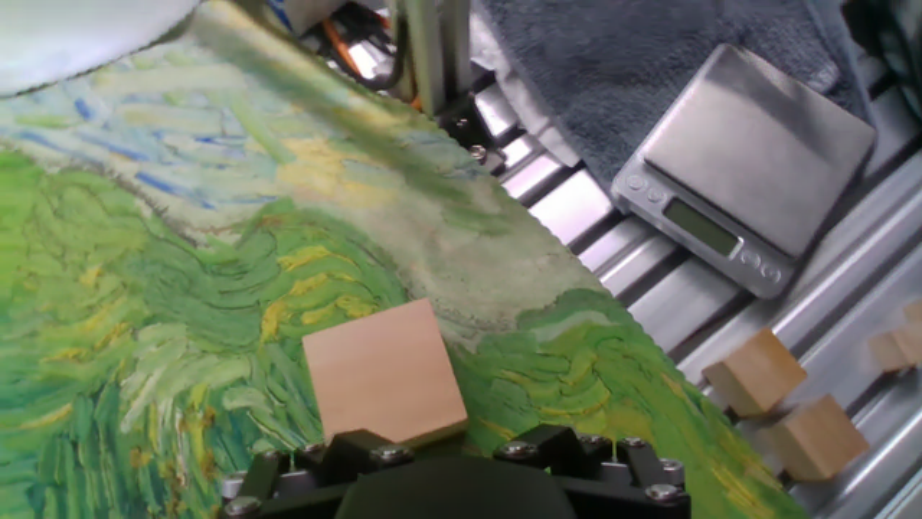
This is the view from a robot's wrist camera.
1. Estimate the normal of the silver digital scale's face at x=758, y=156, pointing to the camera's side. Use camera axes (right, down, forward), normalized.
x=0.01, y=-0.31, z=-0.95
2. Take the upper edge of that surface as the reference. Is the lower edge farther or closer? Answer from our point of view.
closer
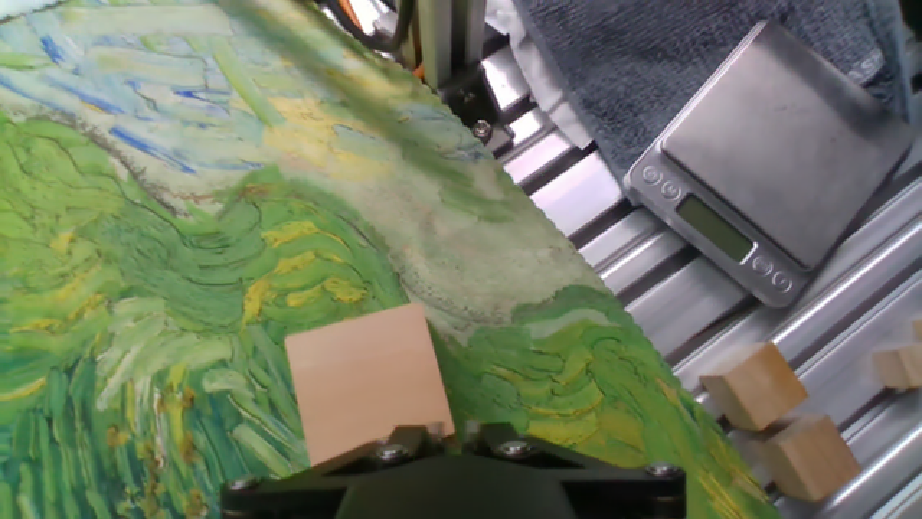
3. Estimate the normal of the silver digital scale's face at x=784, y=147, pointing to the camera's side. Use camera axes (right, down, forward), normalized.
x=0.02, y=-0.17, z=-0.99
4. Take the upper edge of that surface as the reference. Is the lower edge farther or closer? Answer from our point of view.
closer
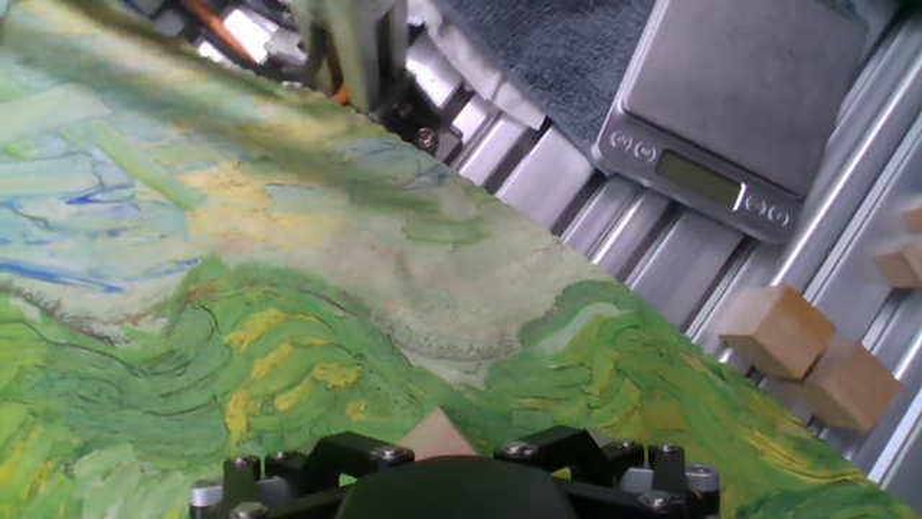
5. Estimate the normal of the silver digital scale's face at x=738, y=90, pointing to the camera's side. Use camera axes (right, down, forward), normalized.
x=0.12, y=-0.09, z=-0.99
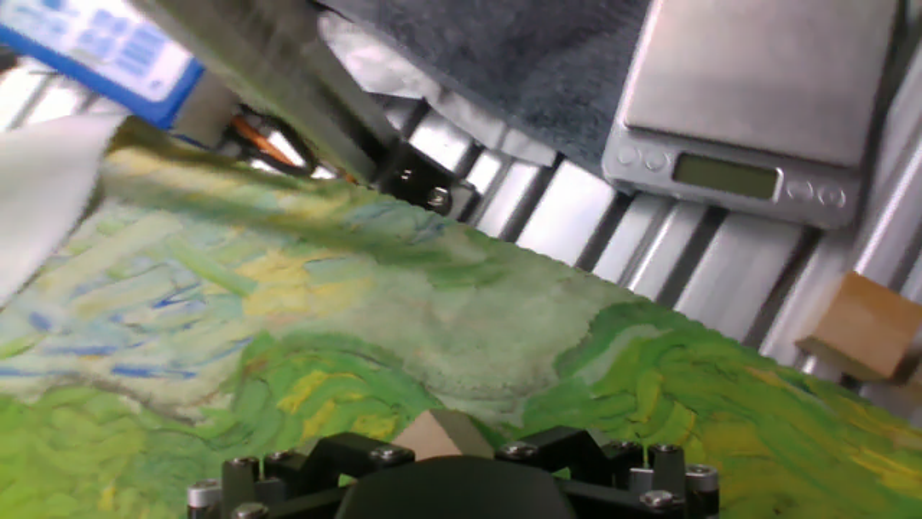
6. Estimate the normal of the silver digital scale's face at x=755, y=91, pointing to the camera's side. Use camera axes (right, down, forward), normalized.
x=-0.23, y=-0.24, z=-0.94
